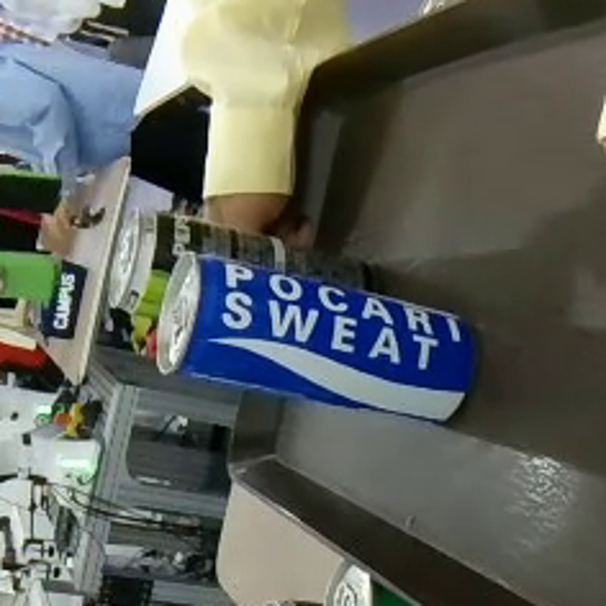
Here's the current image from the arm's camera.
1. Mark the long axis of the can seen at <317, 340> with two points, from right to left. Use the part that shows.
<471, 382> and <162, 303>
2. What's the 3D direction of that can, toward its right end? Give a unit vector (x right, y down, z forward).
x=0.92, y=0.25, z=0.29
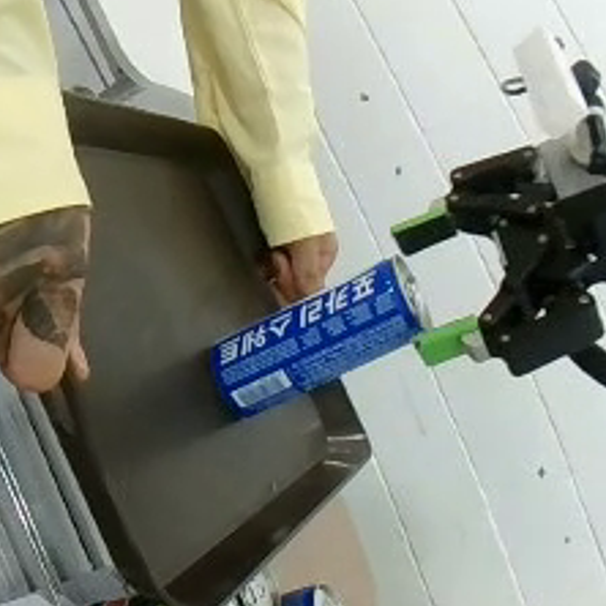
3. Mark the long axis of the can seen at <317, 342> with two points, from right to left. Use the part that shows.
<418, 296> and <215, 387>
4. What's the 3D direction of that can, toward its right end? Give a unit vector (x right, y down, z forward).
x=0.87, y=-0.40, z=-0.28
